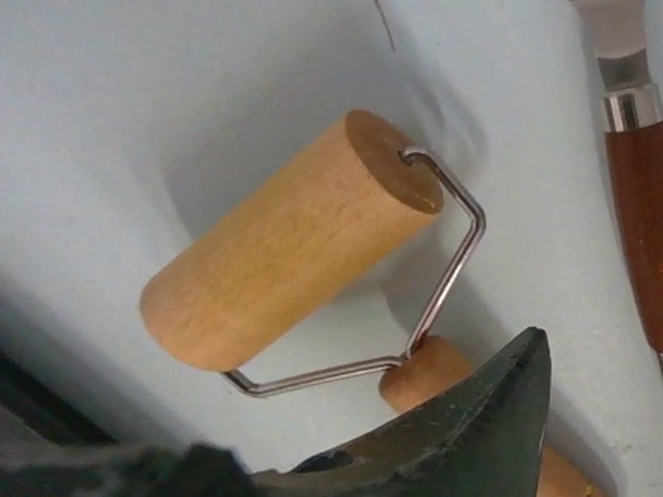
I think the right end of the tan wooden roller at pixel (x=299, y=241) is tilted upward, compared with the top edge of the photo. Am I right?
Yep.
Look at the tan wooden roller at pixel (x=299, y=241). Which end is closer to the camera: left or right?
The right end.
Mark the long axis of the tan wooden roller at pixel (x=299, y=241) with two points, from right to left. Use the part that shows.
(x=417, y=149) and (x=163, y=348)
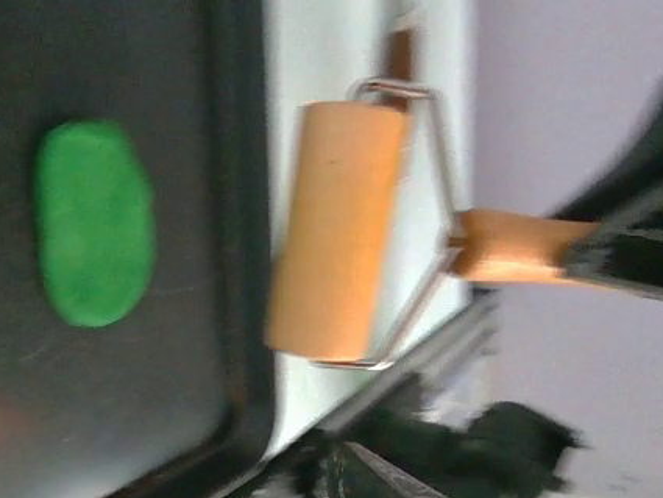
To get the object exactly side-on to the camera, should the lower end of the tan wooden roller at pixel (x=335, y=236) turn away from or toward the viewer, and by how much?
Turn it 4 degrees away from the viewer.
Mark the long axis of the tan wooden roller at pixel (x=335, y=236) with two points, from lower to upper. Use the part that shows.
(x=314, y=359) and (x=357, y=102)
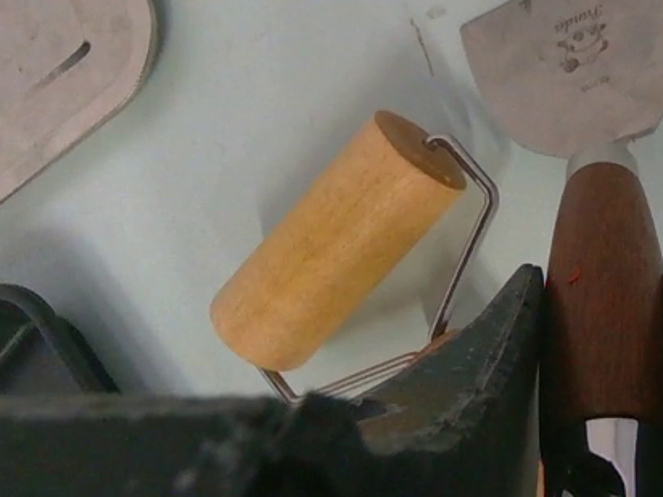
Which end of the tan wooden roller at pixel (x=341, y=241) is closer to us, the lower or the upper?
The upper end.
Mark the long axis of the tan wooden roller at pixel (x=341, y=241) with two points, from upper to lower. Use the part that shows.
(x=433, y=139) and (x=239, y=355)
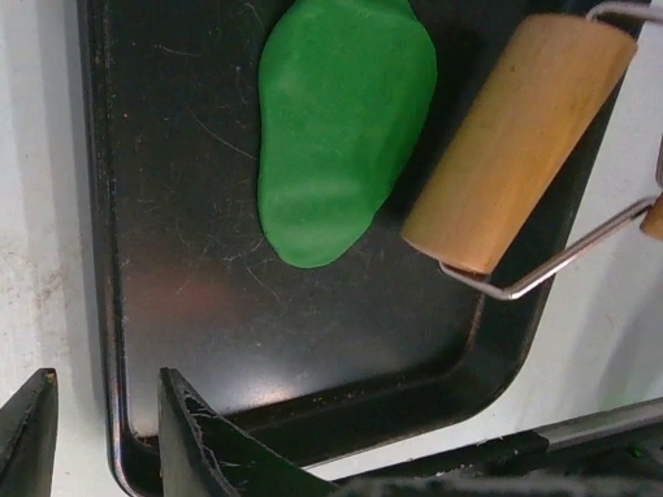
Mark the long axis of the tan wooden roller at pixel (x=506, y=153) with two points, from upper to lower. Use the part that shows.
(x=587, y=19) and (x=442, y=262)
